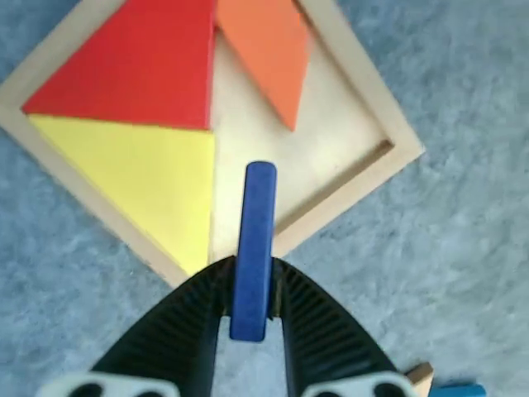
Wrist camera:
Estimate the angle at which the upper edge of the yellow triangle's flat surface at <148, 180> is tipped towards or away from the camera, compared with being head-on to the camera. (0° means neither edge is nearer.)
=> Towards by 20°.
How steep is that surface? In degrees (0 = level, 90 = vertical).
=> 2°.
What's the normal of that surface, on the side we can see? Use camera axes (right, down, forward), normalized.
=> [0.02, 0.37, -0.93]
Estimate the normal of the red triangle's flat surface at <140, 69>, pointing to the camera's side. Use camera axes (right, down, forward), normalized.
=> [0.03, 0.35, -0.94]
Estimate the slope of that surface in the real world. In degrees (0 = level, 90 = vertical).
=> 1°.
